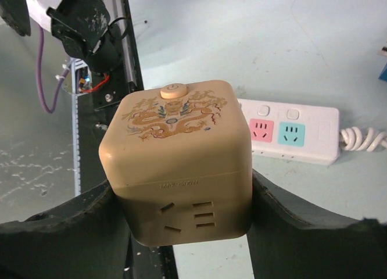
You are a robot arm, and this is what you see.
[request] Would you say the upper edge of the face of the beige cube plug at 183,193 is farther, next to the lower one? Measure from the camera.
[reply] No.
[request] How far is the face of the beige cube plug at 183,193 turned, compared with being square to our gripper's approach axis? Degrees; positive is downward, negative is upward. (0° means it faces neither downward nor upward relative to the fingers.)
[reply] -18
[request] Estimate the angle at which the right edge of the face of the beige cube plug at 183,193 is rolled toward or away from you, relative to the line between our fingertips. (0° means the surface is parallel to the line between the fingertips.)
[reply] 2 deg away from me.
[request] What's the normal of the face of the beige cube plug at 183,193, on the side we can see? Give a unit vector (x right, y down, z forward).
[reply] (0.05, 0.53, -0.85)
